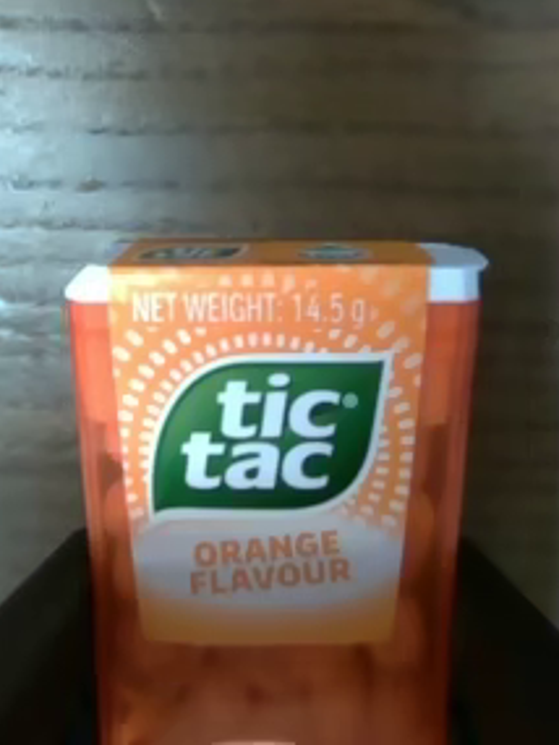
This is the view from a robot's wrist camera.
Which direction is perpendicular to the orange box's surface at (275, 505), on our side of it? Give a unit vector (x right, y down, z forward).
(0.02, 0.25, -0.97)
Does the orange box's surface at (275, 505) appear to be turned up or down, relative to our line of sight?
down
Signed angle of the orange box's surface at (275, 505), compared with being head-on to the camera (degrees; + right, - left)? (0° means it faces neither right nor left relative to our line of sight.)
1
